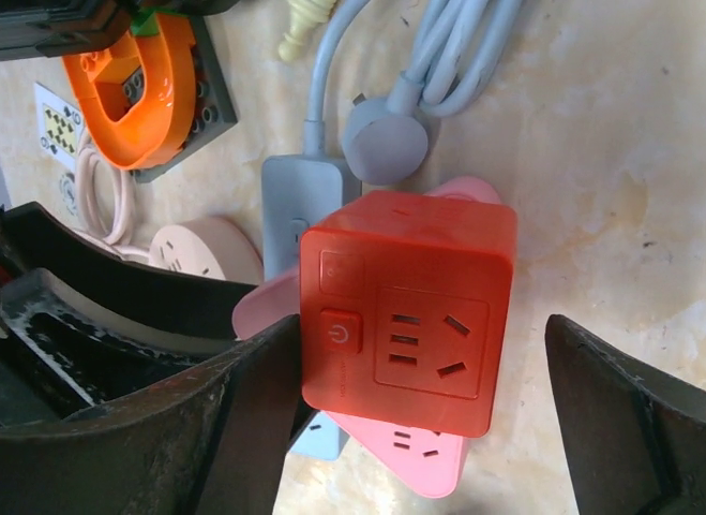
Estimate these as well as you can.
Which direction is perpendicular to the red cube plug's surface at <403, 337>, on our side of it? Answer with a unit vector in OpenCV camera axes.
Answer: [-0.37, 0.27, -0.89]
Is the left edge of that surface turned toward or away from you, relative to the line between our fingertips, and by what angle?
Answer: Away by 12 deg.
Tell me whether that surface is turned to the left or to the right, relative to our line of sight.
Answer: Left.
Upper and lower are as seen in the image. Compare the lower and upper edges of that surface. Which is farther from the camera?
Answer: Lower.
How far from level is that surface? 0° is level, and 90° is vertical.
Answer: 20 deg.
